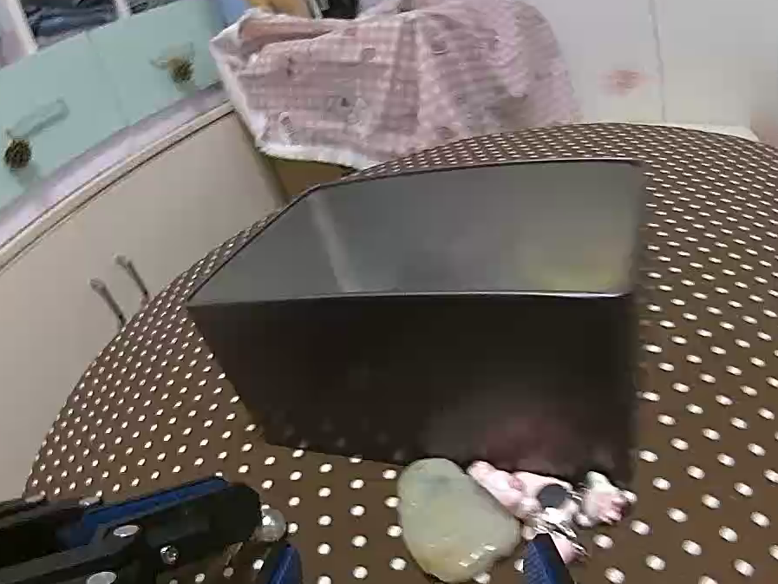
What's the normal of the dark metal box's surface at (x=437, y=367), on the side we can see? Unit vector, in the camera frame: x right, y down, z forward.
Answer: x=-0.40, y=0.54, z=-0.74
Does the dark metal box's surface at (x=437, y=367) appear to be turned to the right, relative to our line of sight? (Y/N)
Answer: N
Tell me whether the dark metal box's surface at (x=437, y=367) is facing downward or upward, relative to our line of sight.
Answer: down
